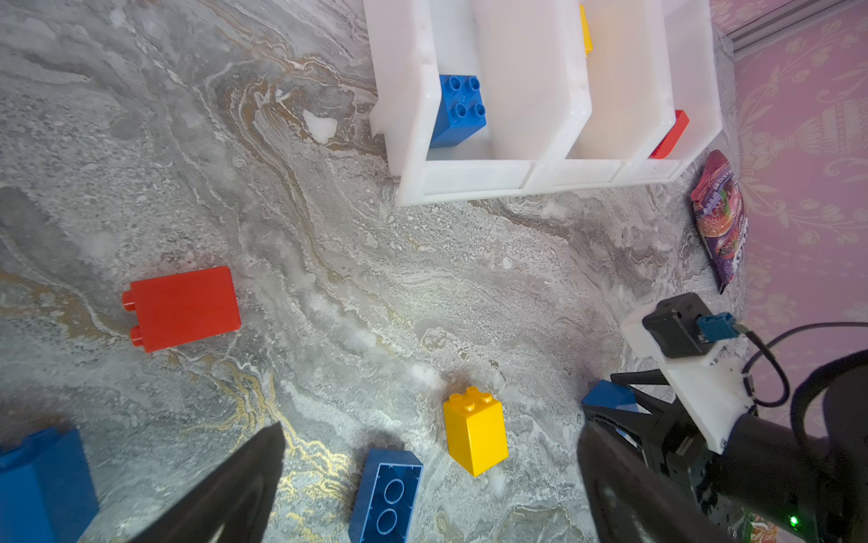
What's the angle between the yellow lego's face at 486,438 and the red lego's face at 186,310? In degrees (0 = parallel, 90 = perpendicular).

0°

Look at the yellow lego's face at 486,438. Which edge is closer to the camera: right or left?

the left edge

